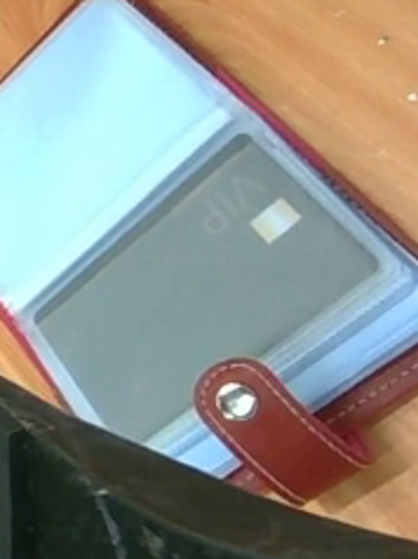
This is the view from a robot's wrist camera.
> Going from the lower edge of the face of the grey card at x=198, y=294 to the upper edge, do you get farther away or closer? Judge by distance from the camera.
farther away
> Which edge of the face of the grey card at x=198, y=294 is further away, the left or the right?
the left edge
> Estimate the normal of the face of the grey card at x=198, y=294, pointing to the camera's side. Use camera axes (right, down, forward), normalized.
x=-0.40, y=-0.16, z=-0.90
